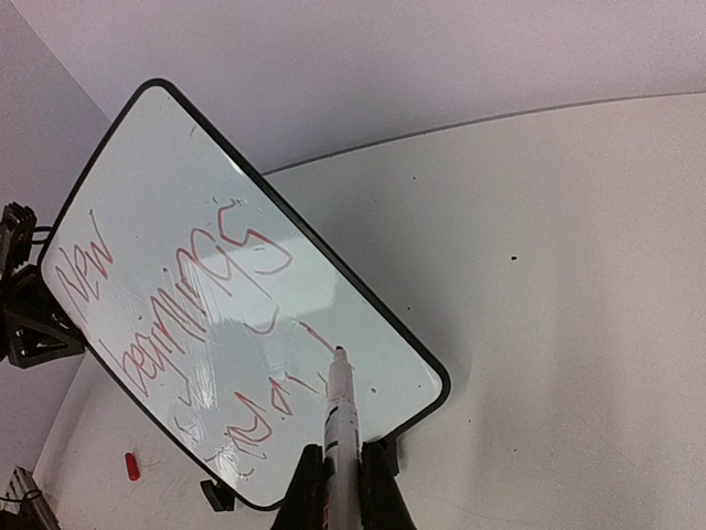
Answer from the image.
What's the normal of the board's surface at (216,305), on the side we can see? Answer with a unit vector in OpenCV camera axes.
(-0.10, 0.21, -0.97)
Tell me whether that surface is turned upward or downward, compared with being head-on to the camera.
Down.
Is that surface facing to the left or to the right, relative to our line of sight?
Left.
